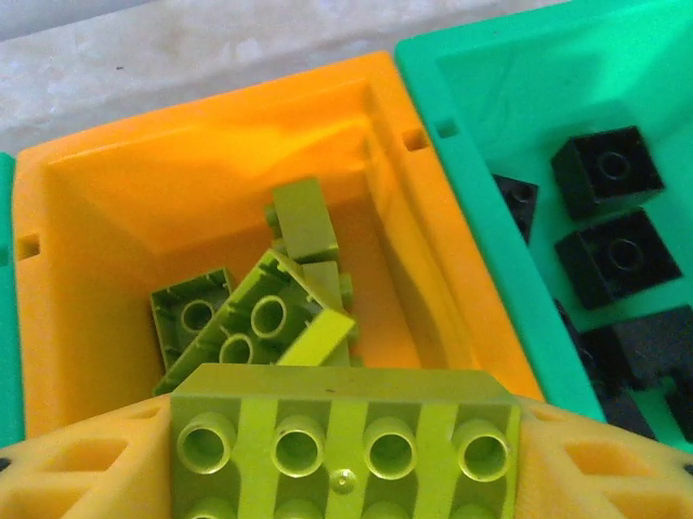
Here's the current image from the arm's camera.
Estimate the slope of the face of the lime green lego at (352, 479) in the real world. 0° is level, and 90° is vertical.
22 deg
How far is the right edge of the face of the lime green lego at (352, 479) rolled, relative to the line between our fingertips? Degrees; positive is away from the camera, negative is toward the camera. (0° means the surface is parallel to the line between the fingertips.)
-1
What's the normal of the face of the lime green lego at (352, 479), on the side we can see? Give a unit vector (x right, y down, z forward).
x=0.00, y=0.05, z=-1.00
